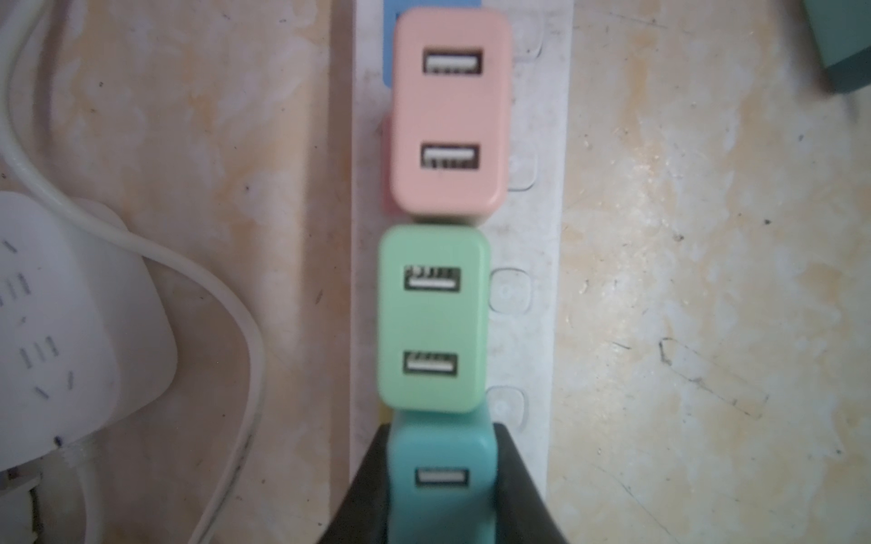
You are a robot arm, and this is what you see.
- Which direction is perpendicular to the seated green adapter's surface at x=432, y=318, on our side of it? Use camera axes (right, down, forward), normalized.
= (-0.05, 0.10, -0.99)
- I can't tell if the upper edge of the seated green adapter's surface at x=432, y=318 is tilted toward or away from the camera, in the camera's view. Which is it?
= toward
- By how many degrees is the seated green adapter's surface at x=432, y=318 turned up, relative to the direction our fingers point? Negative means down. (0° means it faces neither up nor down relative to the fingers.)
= 22
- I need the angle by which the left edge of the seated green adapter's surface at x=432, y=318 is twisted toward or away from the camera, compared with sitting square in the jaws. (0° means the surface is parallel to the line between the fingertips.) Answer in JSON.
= {"direction": "away", "degrees": 2}
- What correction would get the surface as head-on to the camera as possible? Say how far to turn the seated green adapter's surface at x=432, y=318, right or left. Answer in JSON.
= {"turn": "right", "degrees": 3}
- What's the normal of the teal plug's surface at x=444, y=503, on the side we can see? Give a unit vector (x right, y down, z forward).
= (-0.02, 0.15, -0.99)
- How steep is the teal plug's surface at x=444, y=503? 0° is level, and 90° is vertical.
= 4°
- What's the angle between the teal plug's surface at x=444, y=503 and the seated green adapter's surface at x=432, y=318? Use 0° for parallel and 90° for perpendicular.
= 3°
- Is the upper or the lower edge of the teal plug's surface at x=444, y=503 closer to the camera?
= the upper edge
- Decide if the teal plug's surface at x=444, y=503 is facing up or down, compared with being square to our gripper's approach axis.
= up
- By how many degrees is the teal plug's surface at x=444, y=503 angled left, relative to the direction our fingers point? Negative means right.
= 1
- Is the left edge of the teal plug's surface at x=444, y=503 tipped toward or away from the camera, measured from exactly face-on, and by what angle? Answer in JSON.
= {"direction": "none", "degrees": 0}
